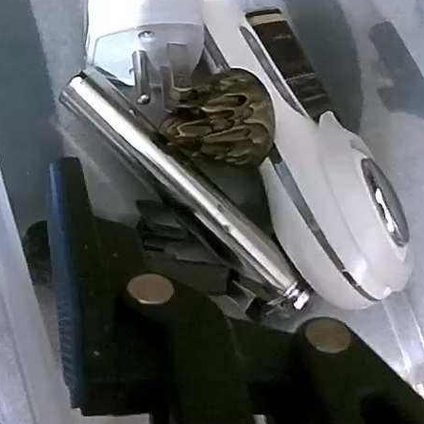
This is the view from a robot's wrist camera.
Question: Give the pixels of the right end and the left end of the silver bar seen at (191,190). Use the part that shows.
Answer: (307,302) and (72,78)

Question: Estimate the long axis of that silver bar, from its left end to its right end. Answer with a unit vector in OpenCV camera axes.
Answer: [0.72, 0.69, 0.07]

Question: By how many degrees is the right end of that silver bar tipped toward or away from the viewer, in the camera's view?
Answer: Away from the viewer by 1 deg.

